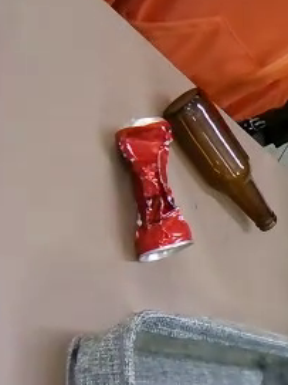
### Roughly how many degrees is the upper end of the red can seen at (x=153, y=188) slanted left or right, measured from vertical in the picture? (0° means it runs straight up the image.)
Left by 10 deg

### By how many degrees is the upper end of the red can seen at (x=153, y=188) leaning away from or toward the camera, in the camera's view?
Away by 22 deg

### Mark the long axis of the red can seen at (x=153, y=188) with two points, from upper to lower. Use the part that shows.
(x=142, y=118) and (x=166, y=257)

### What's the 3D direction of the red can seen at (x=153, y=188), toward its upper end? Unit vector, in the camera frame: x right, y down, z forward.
(-0.18, -0.91, 0.37)

